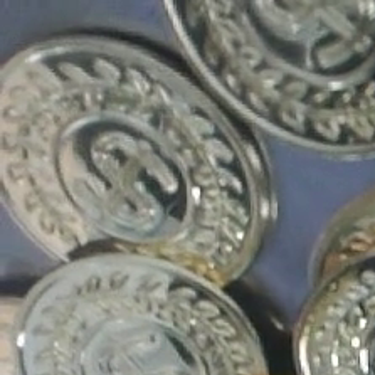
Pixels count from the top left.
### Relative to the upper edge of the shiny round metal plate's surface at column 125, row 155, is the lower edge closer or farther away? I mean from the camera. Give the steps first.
Normal (right, down, forward): x=-0.34, y=0.40, z=-0.85
Result: Farther away.

